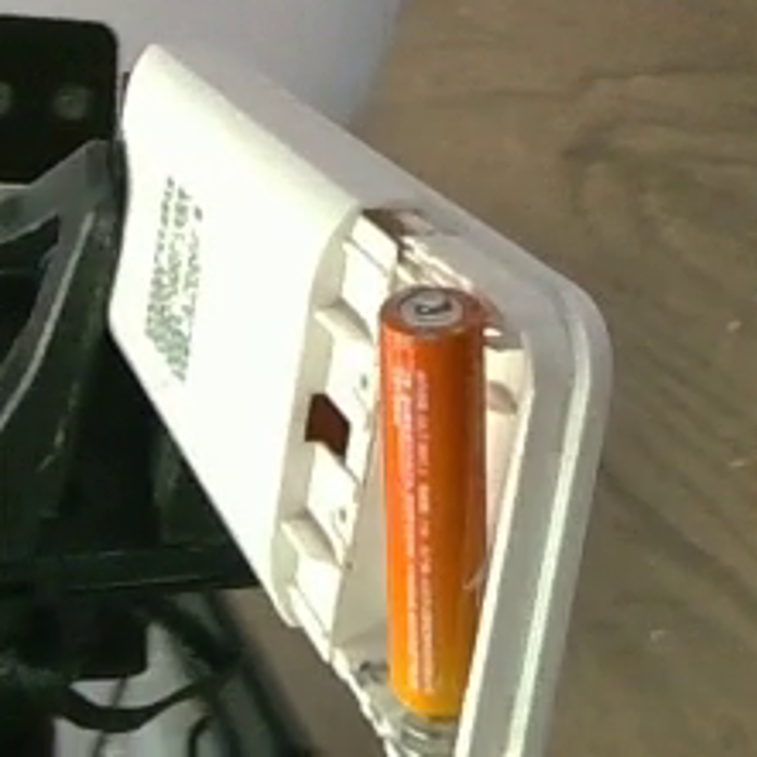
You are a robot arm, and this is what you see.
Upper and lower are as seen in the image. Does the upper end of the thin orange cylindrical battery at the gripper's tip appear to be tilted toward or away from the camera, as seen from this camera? toward
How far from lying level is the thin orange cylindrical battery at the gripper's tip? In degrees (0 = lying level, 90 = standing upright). 25 degrees
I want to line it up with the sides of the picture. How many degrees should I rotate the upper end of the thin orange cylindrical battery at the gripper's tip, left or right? turn it 1 degree right
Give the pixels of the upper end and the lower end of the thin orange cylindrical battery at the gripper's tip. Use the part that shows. [430, 289] and [436, 720]
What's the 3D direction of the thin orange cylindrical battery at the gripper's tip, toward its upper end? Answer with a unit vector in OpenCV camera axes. (-0.03, -0.86, -0.51)
